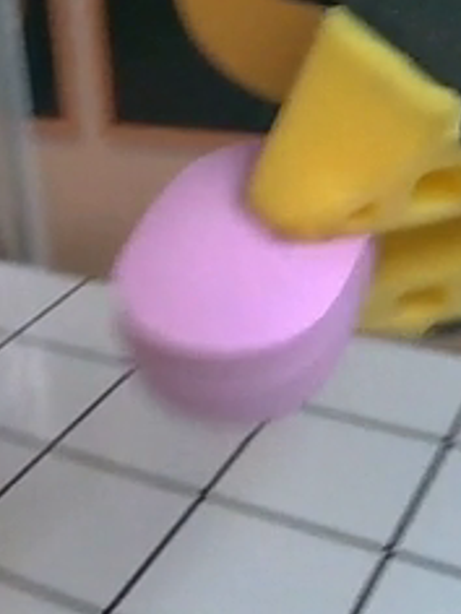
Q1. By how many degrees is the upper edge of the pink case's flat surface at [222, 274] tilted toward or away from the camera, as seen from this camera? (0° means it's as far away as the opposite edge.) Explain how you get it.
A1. Normal (right, down, forward): (0.03, -0.64, -0.77)
Result: Away from the camera by 42°

